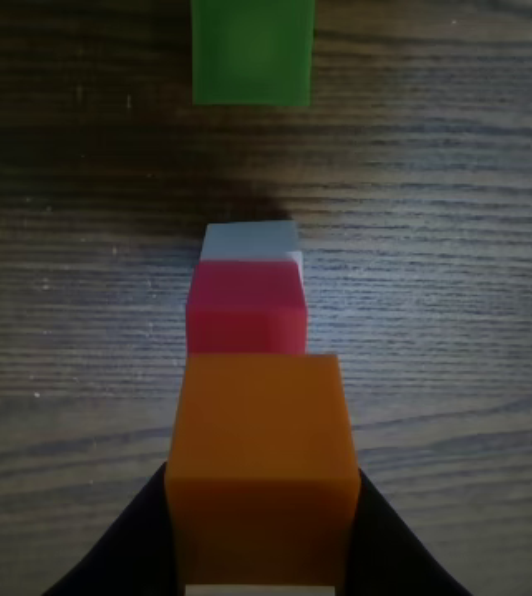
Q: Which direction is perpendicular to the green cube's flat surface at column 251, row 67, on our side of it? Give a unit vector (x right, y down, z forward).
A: (0.05, 0.41, -0.91)
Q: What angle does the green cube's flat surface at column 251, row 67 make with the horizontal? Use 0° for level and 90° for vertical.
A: 1 degree.
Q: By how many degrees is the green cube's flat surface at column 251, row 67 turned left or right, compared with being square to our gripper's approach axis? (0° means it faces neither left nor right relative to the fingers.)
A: Right by 5 degrees.
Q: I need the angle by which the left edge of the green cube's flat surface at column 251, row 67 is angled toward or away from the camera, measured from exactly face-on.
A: Toward the camera by 1 degree.
